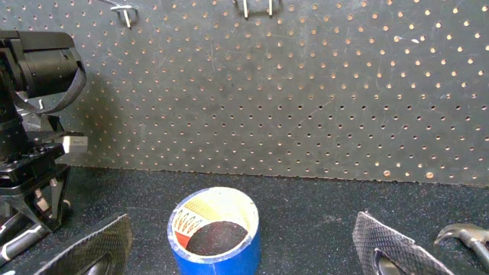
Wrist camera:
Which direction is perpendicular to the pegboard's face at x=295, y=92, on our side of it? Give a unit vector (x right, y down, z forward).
(-0.17, 0.34, -0.92)

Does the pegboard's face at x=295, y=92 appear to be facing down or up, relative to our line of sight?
down

